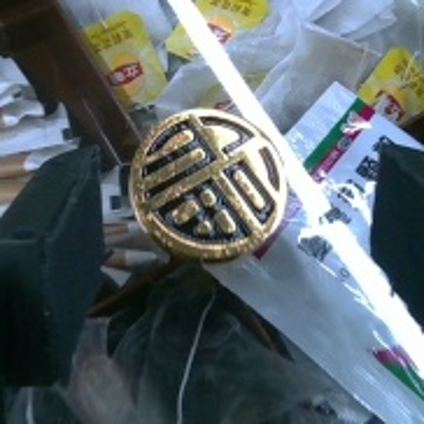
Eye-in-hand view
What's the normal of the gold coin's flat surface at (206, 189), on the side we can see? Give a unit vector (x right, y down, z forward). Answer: x=0.06, y=-0.26, z=-0.96
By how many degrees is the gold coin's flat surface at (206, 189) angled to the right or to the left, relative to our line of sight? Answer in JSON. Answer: {"direction": "right", "degrees": 3}
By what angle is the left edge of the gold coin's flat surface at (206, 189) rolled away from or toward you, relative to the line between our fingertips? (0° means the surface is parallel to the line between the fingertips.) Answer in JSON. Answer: {"direction": "toward", "degrees": 1}
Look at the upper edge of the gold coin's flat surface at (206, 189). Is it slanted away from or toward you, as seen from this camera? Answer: away
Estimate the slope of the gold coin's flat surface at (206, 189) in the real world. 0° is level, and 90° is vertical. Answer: 8 degrees
